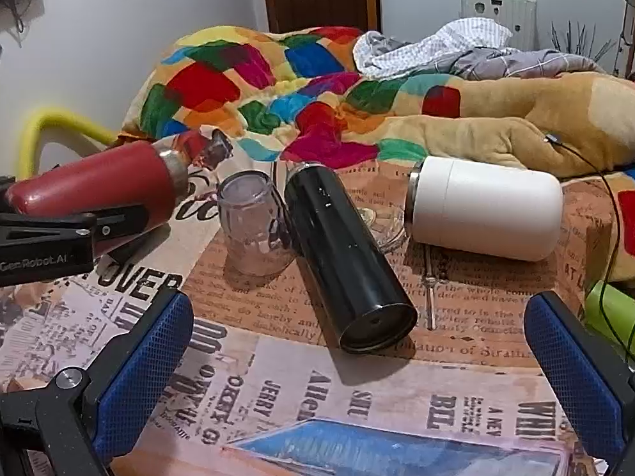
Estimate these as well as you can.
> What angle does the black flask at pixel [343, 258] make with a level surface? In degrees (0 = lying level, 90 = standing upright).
1°.
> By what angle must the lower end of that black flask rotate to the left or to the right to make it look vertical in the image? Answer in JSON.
{"turn": "left", "degrees": 25}
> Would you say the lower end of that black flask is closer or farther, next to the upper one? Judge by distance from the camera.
Closer.
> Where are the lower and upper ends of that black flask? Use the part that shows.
[385, 349] and [301, 166]
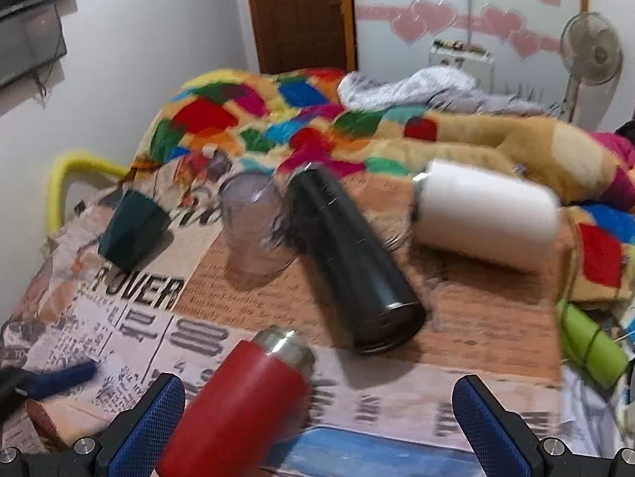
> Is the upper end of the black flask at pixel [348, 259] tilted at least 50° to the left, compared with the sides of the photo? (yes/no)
No.
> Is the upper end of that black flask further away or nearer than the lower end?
Further away.
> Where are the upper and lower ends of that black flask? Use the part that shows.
[294, 172] and [400, 346]
